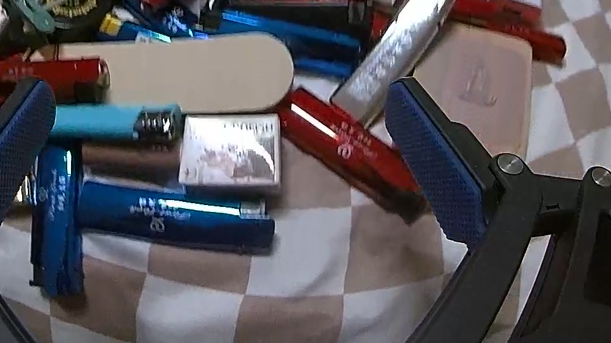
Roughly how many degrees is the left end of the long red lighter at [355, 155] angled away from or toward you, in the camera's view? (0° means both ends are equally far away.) 4° away from me
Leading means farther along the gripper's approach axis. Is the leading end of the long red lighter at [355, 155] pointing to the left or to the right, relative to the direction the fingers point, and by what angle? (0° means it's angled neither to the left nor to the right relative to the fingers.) 43° to the left
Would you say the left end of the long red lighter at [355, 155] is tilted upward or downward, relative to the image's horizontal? upward
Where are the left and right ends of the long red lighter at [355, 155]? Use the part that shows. [284, 98] and [426, 210]
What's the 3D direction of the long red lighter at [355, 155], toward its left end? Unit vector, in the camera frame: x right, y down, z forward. [-0.73, -0.67, 0.14]
